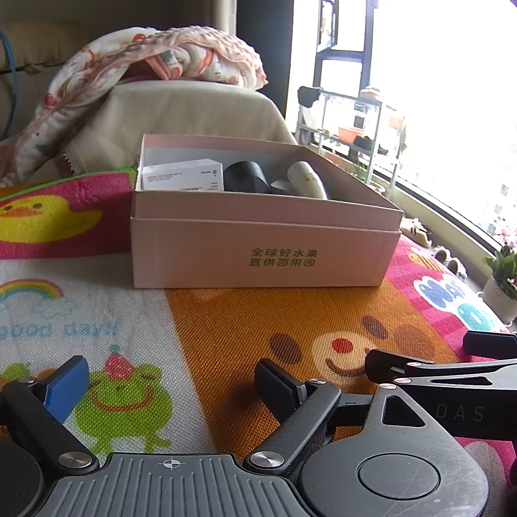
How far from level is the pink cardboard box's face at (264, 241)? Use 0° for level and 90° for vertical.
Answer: 87°
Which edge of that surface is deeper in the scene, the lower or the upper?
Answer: the lower edge
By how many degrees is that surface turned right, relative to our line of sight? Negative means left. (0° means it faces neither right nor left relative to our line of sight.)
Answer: 20
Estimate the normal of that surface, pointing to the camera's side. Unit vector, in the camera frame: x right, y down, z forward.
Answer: (0.28, 0.49, -0.83)
